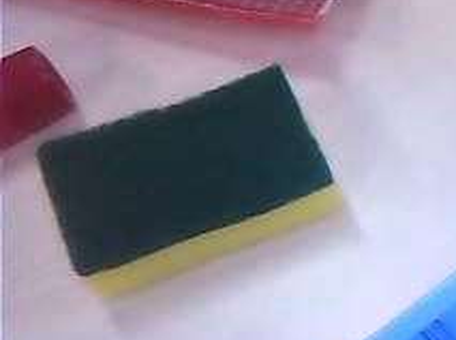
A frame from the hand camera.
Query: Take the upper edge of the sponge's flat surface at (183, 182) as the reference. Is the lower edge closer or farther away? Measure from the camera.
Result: closer
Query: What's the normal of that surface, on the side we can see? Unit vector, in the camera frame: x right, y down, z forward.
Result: [-0.25, -0.52, -0.81]
